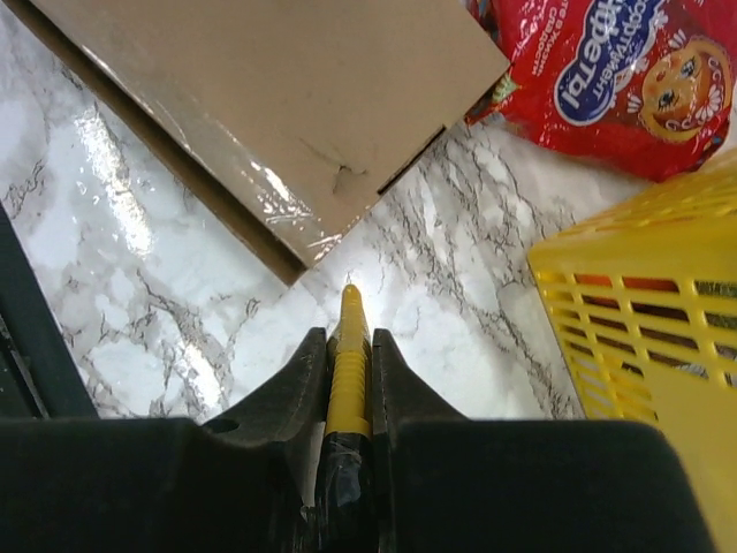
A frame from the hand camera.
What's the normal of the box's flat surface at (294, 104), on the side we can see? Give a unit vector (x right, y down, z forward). x=0.20, y=0.06, z=-0.98
